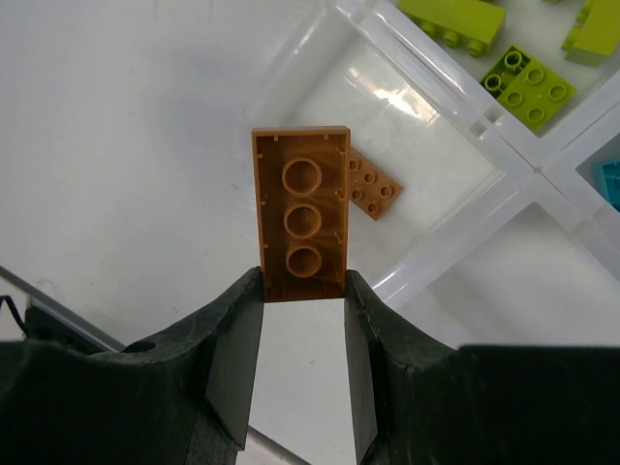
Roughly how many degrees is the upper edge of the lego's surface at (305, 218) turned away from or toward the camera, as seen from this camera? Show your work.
Normal (right, down, forward): [0.08, 0.38, -0.92]
Result: 20 deg toward
